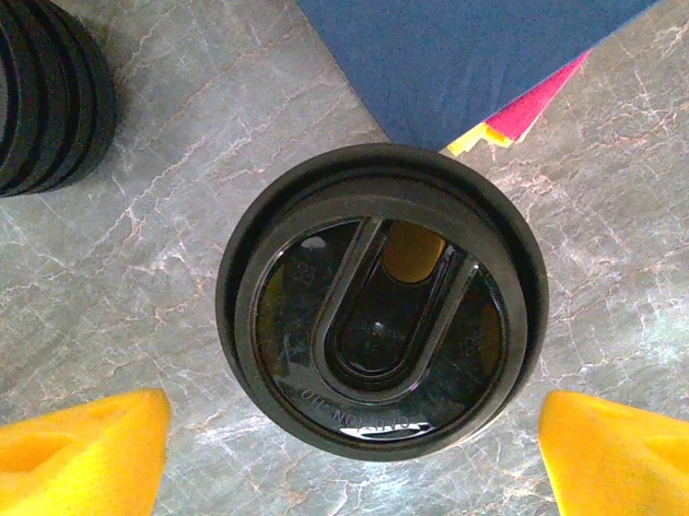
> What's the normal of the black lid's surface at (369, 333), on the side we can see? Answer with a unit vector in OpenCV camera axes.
(-0.10, 0.34, -0.93)
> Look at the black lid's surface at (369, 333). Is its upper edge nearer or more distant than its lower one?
nearer
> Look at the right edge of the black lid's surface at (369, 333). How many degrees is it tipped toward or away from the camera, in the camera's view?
toward the camera by 3 degrees
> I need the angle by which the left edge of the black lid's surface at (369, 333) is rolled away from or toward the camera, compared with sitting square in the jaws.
away from the camera by 5 degrees
